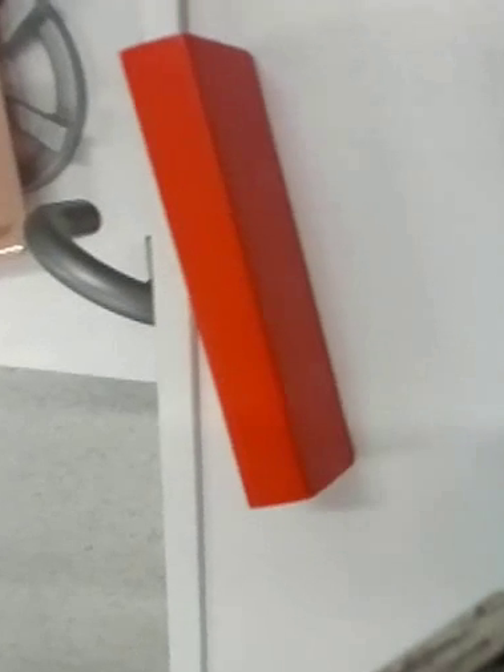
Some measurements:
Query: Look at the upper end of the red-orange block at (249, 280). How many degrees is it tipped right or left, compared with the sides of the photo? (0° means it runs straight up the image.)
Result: 14 degrees left
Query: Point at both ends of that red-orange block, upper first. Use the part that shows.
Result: (189, 35) and (302, 499)
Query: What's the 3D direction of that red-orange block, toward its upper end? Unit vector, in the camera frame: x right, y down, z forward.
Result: [-0.21, -0.98, -0.04]
